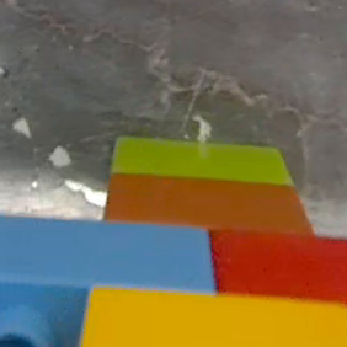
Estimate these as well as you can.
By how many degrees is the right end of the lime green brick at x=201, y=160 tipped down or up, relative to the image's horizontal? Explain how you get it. Ends: right x=292, y=167; left x=112, y=154
Result: 4 degrees down
